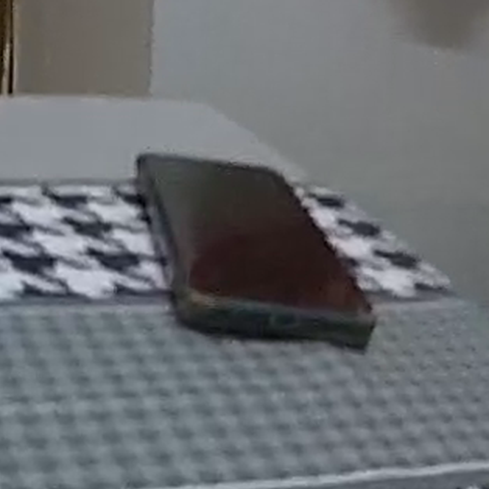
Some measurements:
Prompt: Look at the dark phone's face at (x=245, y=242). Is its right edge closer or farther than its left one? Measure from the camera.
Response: farther

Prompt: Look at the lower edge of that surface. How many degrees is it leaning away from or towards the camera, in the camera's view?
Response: towards by 68°

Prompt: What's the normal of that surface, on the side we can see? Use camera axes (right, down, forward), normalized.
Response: (0.17, -0.91, -0.37)

